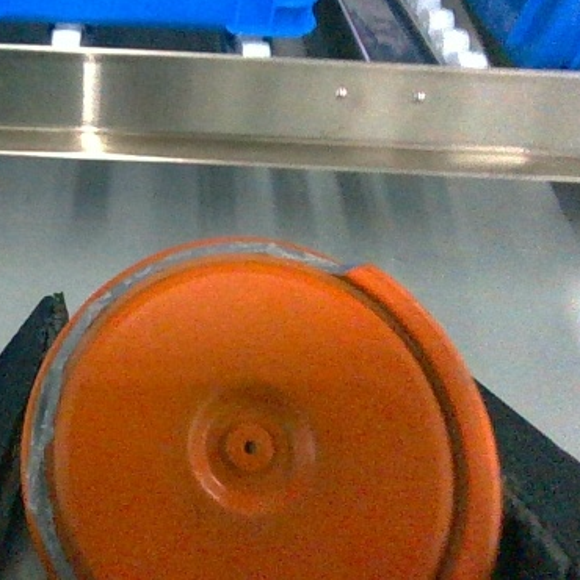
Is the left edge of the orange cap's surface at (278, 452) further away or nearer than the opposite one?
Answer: Nearer
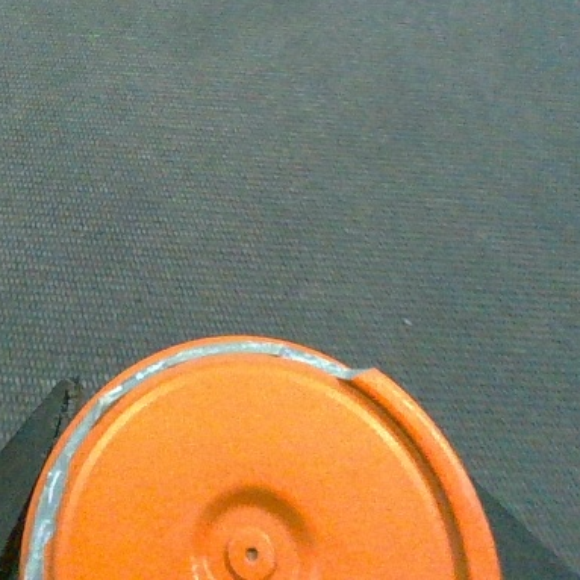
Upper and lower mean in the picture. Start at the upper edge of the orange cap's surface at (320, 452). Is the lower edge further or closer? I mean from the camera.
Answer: Closer
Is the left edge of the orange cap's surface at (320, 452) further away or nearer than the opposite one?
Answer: Nearer
